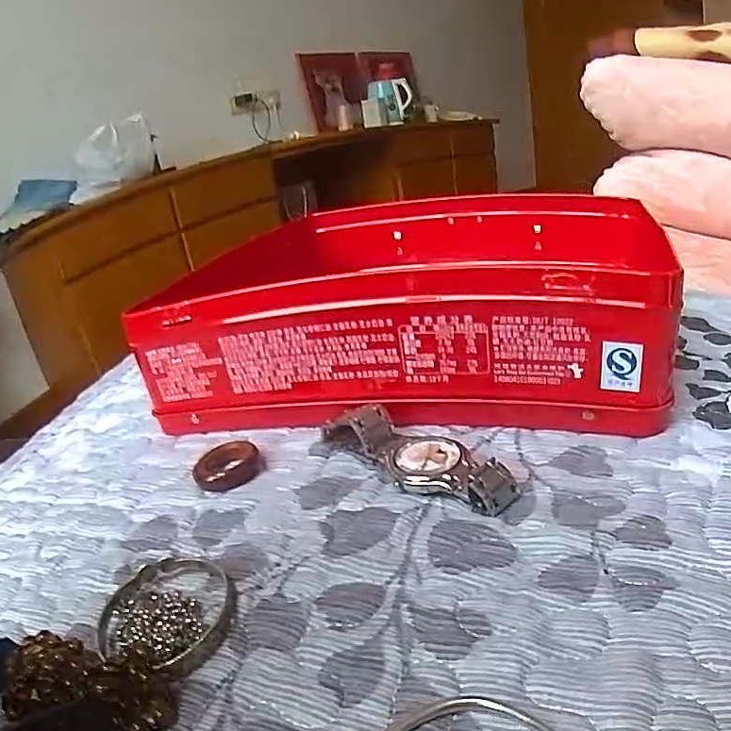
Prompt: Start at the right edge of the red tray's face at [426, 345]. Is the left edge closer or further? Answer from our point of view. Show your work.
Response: Normal (right, down, forward): [-0.32, 0.41, -0.85]
Result: Further.

